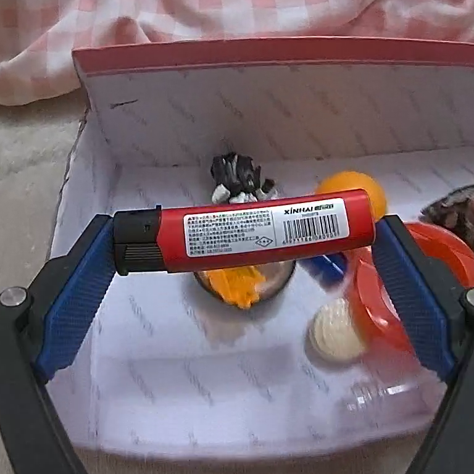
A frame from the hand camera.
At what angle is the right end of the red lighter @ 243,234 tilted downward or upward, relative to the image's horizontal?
7° upward
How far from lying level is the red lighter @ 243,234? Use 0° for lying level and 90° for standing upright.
0°
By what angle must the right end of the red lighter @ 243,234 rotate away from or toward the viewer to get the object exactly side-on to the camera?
turn it 6° toward the viewer
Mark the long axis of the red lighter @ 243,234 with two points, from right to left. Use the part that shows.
372,213 and 113,246
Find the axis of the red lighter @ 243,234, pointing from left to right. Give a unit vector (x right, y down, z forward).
x=0.99, y=-0.13, z=0.08
